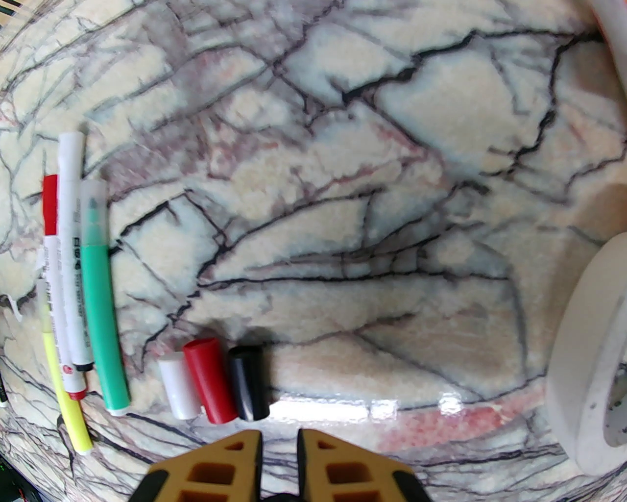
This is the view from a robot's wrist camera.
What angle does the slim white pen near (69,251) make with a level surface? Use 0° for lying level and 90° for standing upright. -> 0°
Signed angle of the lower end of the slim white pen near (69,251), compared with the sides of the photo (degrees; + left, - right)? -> -3
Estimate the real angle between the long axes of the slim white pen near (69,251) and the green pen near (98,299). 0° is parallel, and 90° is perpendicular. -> 0°
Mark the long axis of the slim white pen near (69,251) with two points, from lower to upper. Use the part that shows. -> (85,371) and (73,131)
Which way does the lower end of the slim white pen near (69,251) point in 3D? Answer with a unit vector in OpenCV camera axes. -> [0.06, 1.00, 0.01]
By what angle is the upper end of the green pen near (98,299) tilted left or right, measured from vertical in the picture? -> 6° left
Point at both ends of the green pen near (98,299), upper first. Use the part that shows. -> (95,179) and (120,415)
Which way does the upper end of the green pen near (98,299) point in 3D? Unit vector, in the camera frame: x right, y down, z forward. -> [-0.06, -1.00, -0.01]
